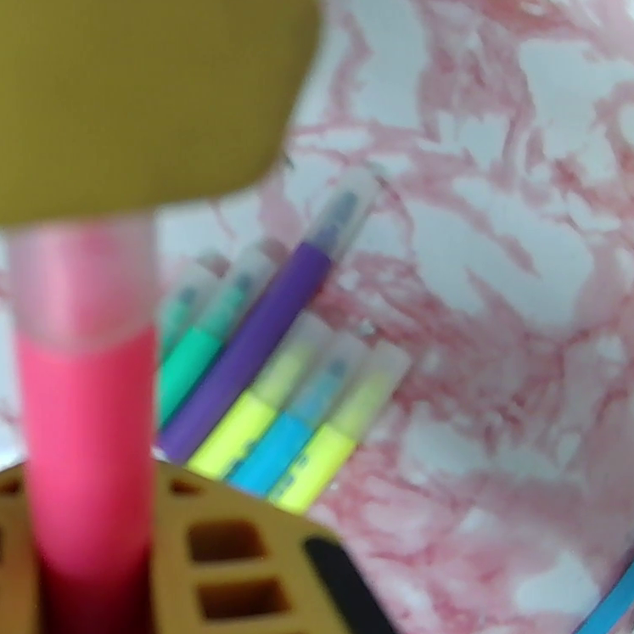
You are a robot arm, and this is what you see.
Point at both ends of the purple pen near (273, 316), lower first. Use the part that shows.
(163, 455) and (370, 168)
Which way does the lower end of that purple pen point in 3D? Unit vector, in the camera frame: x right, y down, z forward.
x=-0.56, y=0.81, z=-0.19
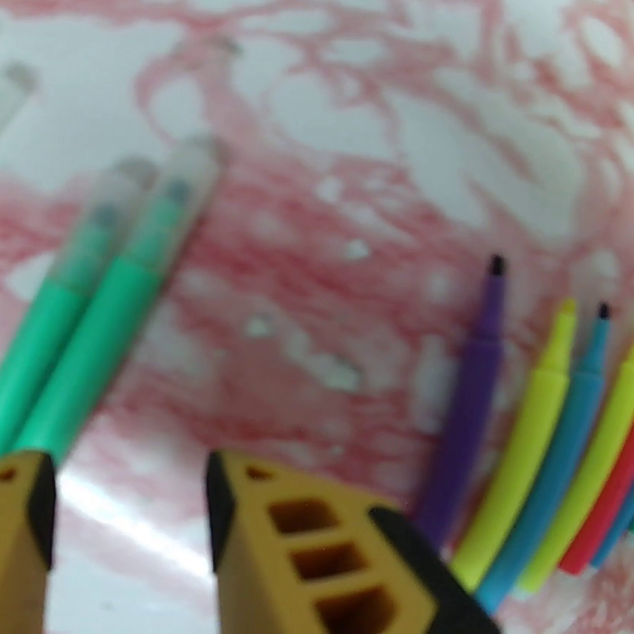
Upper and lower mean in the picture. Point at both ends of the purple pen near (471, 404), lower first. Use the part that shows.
(420, 546) and (498, 255)
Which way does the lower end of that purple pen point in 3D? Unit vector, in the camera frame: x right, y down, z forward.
x=-0.18, y=0.98, z=0.02
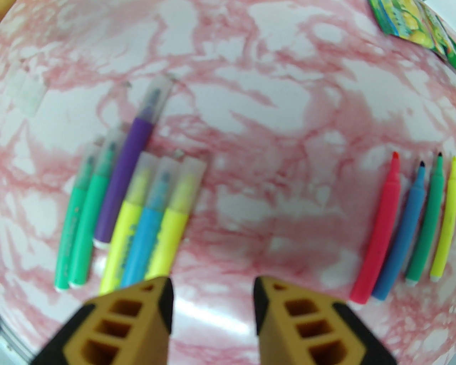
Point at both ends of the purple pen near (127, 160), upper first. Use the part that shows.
(167, 76) and (98, 247)
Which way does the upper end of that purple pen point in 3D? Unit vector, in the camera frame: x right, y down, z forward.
x=0.34, y=-0.93, z=0.11
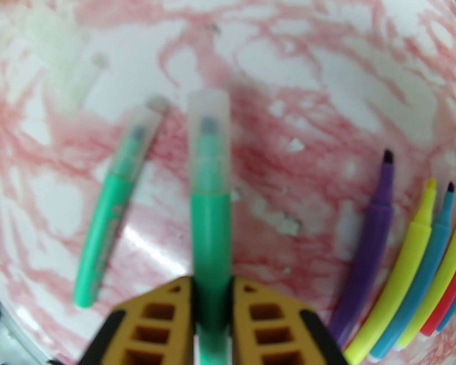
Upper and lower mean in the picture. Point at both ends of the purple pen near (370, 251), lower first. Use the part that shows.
(331, 345) and (387, 149)
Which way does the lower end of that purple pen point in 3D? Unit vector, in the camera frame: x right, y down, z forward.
x=-0.14, y=0.99, z=0.06
